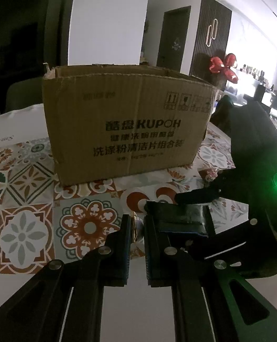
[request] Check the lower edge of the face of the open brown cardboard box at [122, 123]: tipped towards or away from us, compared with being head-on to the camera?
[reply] away from us
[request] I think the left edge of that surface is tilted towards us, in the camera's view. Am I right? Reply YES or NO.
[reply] YES
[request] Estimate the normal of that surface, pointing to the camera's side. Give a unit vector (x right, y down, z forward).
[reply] x=0.36, y=0.66, z=-0.66
